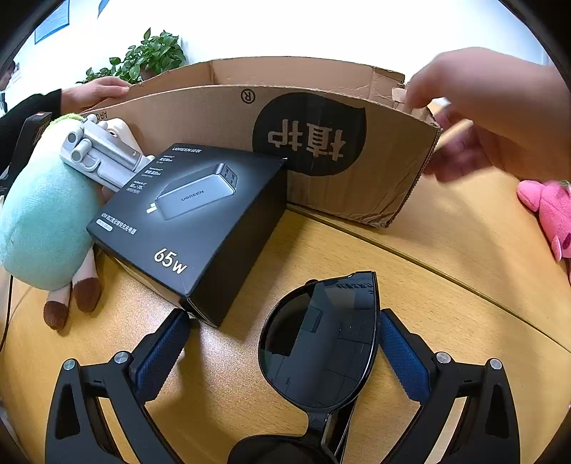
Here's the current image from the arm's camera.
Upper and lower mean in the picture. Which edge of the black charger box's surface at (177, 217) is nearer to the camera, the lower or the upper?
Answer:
Lower.
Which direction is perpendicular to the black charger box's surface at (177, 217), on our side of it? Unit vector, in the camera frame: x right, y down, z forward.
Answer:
[0.01, -0.63, -0.78]
